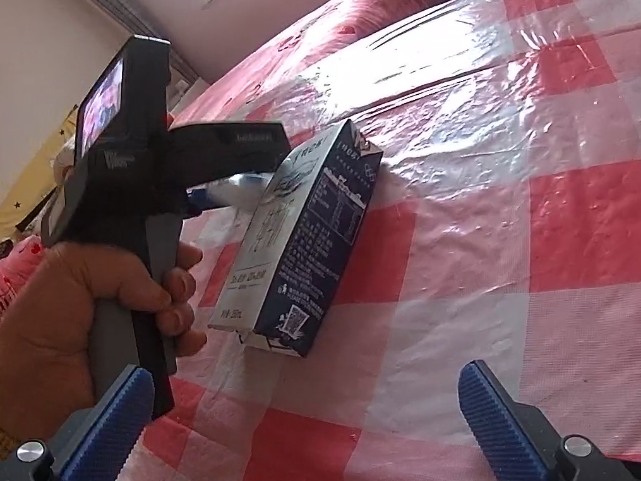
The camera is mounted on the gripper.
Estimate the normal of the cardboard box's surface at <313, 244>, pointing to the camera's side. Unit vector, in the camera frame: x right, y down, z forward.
x=0.62, y=-0.14, z=-0.77
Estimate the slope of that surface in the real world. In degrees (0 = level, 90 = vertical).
82 degrees.
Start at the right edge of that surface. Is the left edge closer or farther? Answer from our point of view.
Closer.
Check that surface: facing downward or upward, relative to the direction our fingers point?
Up.
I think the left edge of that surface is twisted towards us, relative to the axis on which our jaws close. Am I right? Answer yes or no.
Yes.
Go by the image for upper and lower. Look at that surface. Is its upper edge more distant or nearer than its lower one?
More distant.
